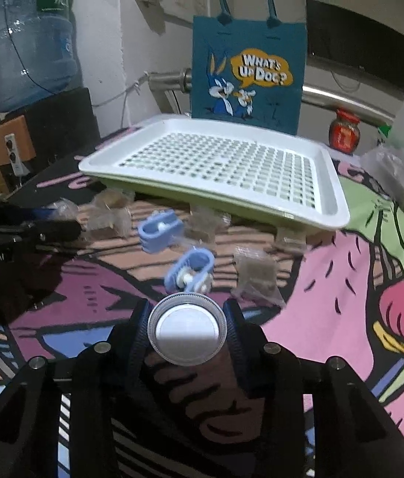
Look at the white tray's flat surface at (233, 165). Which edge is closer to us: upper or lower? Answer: The lower edge
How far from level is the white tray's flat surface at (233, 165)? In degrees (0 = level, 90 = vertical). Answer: 0°
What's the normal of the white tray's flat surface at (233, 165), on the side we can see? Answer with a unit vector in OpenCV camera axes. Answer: (0.03, -0.73, -0.69)
